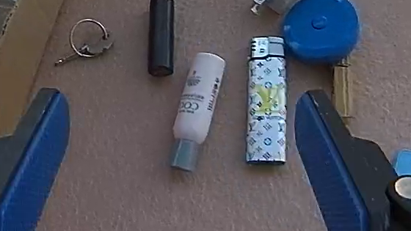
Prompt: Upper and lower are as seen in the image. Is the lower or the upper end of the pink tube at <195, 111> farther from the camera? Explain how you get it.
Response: Ends: upper <210, 53>; lower <180, 170>
Axis, lower to upper (right, down, forward): x=0.24, y=-0.95, z=0.19
Result: Upper

